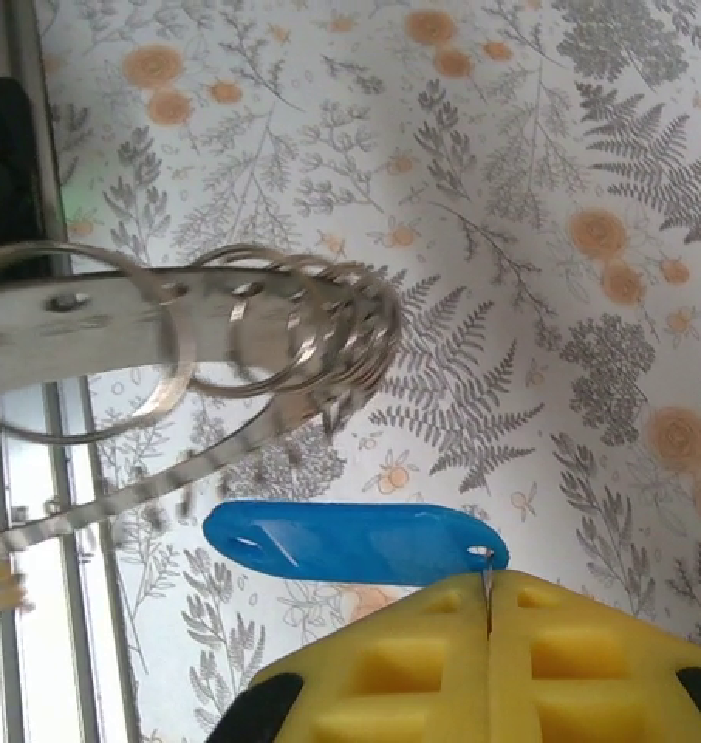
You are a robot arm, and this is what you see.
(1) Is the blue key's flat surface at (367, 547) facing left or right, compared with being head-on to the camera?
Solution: Left
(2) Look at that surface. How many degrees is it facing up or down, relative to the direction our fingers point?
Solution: Down by 11°
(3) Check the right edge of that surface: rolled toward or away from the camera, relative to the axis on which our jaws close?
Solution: Toward
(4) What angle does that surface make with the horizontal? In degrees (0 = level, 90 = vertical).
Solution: 60°
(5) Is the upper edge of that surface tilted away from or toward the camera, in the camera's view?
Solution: Toward
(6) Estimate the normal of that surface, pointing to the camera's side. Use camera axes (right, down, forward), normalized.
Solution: (-0.34, 0.58, -0.74)
